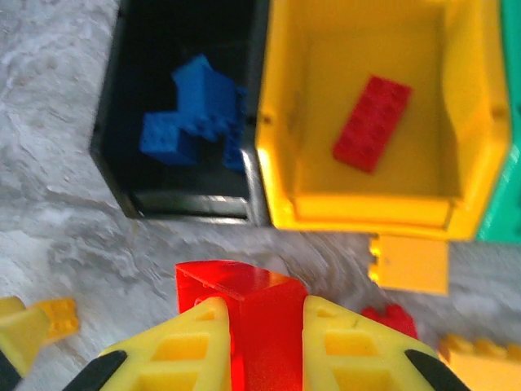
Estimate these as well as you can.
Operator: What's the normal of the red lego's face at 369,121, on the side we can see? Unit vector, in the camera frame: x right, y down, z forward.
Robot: x=-0.29, y=-0.19, z=-0.94
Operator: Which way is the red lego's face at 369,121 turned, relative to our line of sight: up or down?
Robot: up
